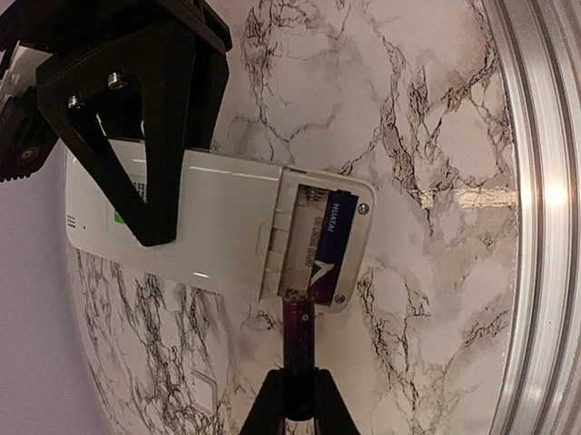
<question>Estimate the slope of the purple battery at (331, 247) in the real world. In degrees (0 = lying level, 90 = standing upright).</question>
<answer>4°</answer>
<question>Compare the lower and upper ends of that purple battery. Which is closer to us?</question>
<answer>upper</answer>
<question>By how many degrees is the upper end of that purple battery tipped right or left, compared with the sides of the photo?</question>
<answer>14° right</answer>
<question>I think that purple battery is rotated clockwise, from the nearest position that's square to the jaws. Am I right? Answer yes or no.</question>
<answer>yes</answer>
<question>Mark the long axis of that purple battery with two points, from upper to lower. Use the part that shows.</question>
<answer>(345, 192) and (317, 303)</answer>
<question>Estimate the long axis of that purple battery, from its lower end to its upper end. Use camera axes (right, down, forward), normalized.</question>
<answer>[0.19, -0.95, -0.25]</answer>
